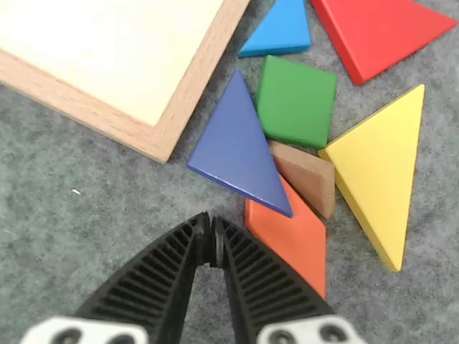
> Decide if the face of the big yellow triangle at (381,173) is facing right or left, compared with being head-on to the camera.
right
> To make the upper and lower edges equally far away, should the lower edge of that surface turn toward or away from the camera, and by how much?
turn it away from the camera by 6°
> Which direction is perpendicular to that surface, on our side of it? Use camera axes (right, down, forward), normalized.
[0.25, -0.08, -0.97]
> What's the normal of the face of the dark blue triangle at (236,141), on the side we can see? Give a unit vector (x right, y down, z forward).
[-0.04, -0.12, -0.99]
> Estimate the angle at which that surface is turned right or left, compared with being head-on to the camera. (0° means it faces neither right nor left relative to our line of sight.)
left by 1°
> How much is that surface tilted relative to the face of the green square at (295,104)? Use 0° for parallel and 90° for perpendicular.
13°
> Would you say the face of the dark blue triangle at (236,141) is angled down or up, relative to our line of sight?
up
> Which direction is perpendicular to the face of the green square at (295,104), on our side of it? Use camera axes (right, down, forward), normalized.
[0.19, -0.08, -0.98]
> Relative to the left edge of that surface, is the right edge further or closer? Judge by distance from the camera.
further
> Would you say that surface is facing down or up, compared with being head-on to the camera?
up
